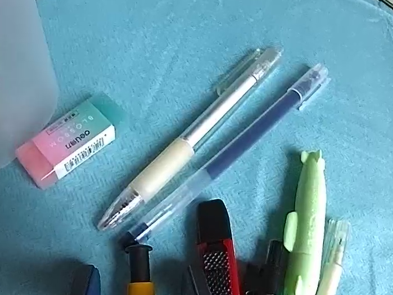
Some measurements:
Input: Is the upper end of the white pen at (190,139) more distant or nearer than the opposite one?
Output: more distant
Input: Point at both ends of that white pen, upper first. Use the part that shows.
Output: (277,47) and (102,232)
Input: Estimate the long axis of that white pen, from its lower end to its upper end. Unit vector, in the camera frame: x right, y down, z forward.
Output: (0.59, -0.65, 0.48)
